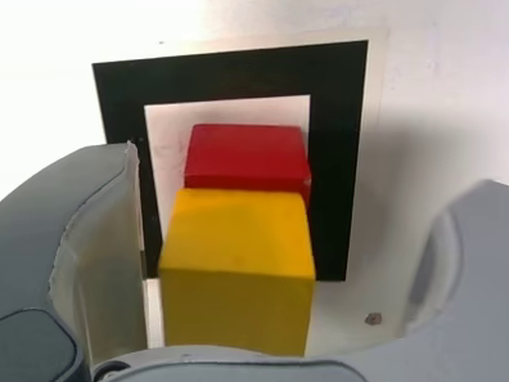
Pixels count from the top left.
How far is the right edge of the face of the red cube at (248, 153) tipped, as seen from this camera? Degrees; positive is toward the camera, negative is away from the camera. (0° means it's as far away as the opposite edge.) -4
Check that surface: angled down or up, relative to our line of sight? Up.
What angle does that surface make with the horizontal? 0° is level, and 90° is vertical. 88 degrees.
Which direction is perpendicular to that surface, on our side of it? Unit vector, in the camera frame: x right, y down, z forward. x=0.05, y=-0.84, z=-0.55
